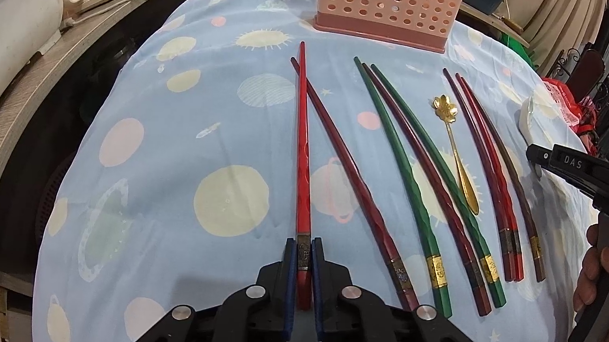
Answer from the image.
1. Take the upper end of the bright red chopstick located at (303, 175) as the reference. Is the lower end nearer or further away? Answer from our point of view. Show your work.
Ends: lower (304, 310); upper (302, 41)
Axis, upper to lower (right, down, forward): x=0.01, y=0.82, z=-0.57
Result: nearer
